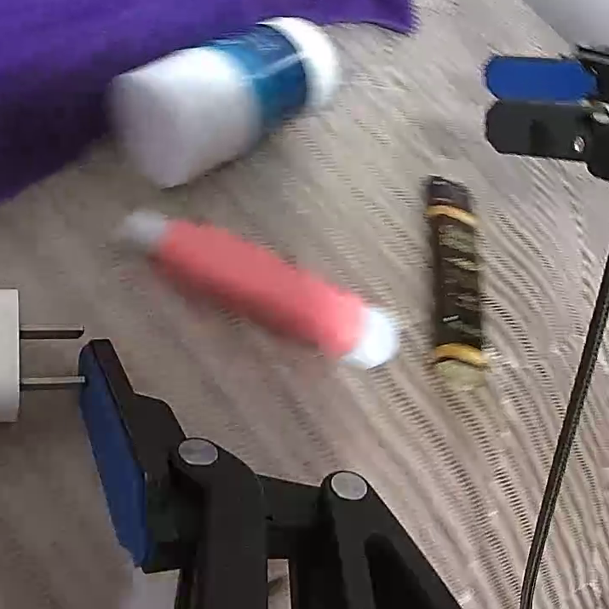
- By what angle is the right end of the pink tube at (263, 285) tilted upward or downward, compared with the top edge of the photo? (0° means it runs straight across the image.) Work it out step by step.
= Ends: right (394, 355); left (127, 218)
Result: 27 degrees down.
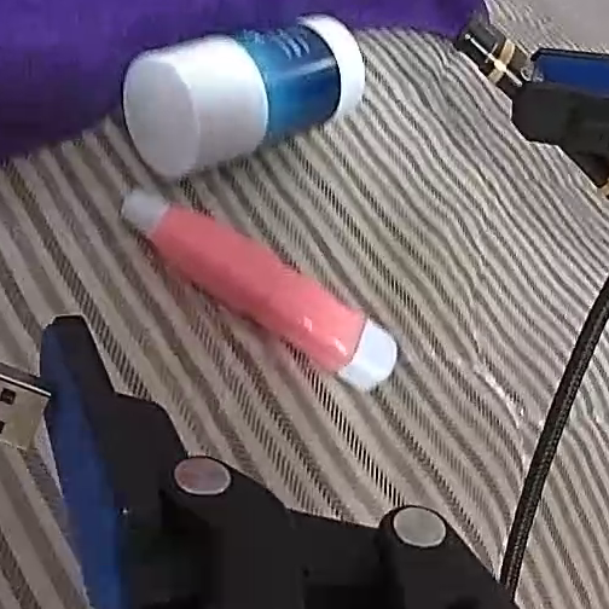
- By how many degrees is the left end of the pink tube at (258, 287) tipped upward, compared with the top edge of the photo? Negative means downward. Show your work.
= Ends: left (125, 199); right (389, 376)
Result: 34
